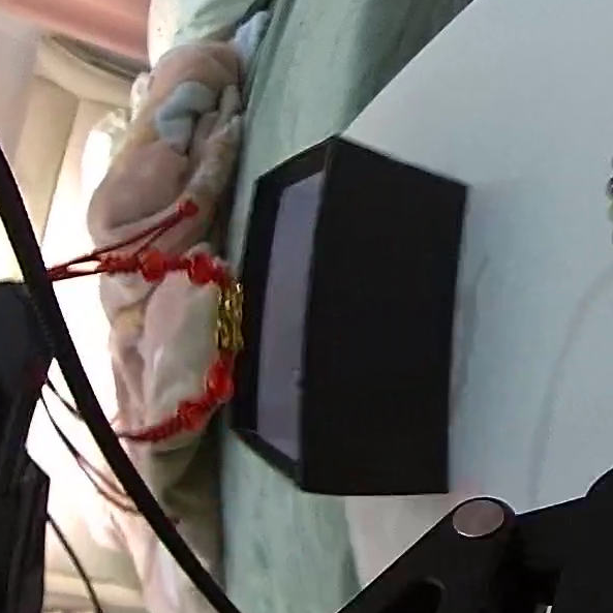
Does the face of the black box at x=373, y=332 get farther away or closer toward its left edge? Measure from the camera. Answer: closer
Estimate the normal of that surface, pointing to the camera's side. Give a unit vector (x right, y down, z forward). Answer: x=0.35, y=0.01, z=-0.94
